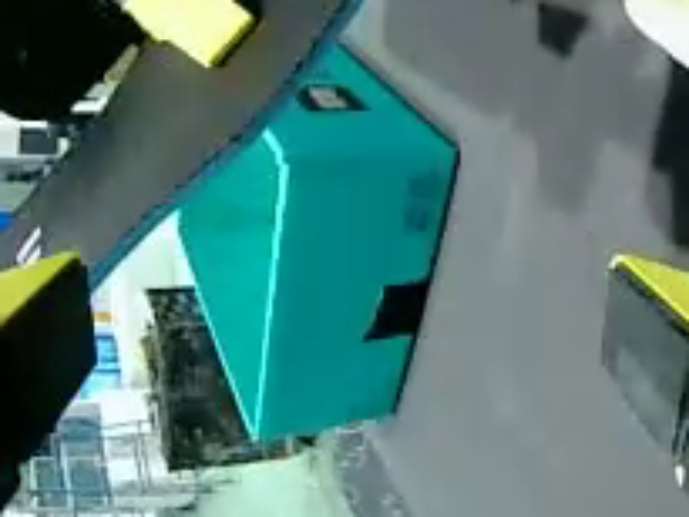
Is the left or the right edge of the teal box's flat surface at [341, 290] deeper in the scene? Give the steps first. Normal (right, down, forward): x=0.39, y=0.55, z=-0.74
Result: Right
